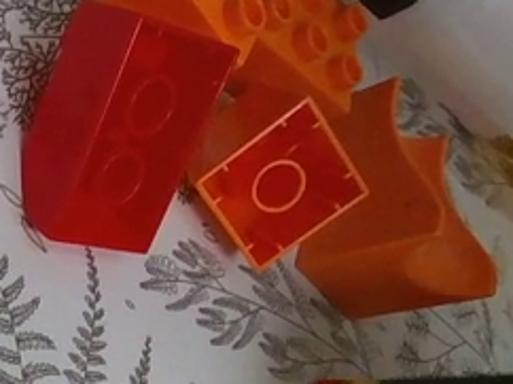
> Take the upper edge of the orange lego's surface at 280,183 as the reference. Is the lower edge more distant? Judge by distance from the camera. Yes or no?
yes
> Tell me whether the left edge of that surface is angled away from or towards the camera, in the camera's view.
towards the camera
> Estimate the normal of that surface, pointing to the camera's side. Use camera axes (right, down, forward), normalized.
x=0.29, y=0.28, z=-0.91
